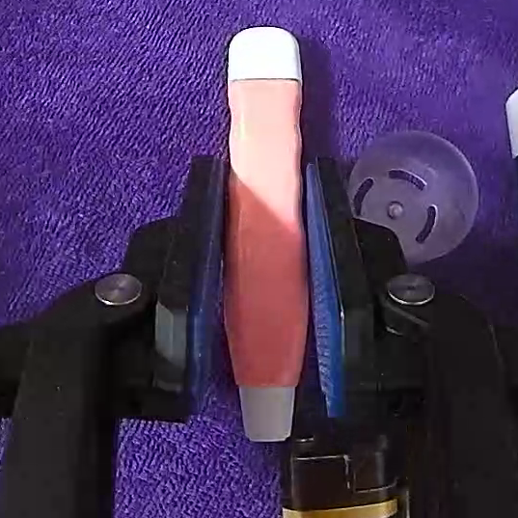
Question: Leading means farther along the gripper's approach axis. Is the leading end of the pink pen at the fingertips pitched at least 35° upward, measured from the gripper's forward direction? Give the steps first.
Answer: Ends: upper (262, 27); lower (272, 441)
Axis, lower to upper (right, down, forward): (-0.02, -1.00, 0.07)
Fingers: (0.00, -0.61, 0.79)
Result: yes

